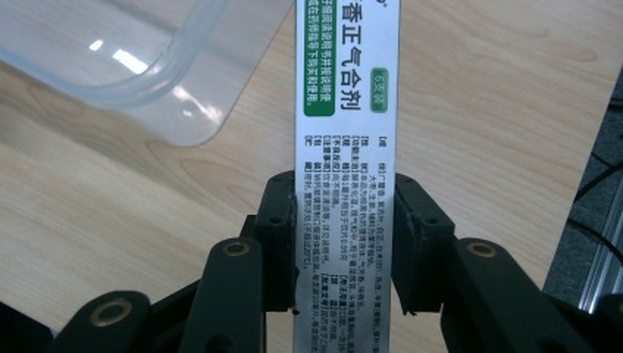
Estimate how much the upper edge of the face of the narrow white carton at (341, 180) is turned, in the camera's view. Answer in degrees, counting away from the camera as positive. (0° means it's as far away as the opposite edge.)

-2

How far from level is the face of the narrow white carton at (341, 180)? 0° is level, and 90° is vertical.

11°

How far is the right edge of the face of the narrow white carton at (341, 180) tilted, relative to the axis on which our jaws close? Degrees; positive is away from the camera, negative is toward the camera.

-2

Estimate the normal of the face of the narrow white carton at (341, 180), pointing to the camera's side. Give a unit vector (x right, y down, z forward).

x=-0.03, y=0.03, z=-1.00

